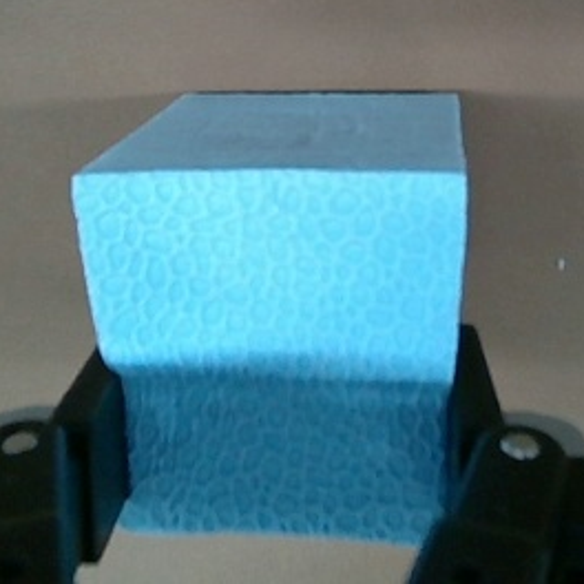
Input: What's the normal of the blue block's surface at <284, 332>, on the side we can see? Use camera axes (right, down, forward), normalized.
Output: (-0.13, 0.47, -0.87)
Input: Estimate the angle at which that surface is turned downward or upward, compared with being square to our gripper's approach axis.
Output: Downward by 6 degrees
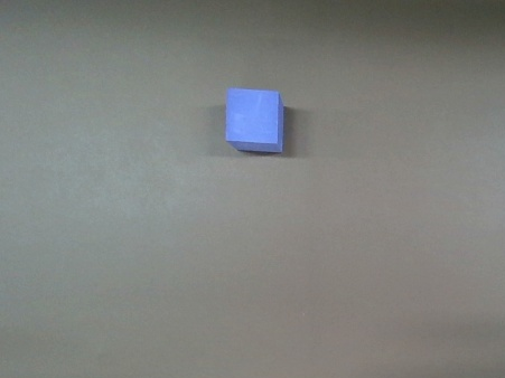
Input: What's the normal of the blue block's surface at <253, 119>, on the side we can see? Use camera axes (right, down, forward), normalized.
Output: (-0.15, -0.03, -0.99)
